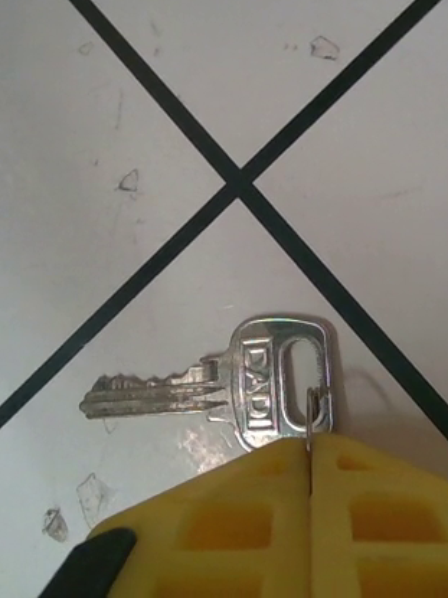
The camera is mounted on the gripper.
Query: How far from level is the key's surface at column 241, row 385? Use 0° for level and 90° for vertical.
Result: 0 degrees
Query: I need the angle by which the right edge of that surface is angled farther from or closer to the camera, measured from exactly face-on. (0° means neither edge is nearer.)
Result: 23 degrees closer
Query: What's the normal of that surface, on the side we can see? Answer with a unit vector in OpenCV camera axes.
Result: [-0.41, -0.07, -0.91]
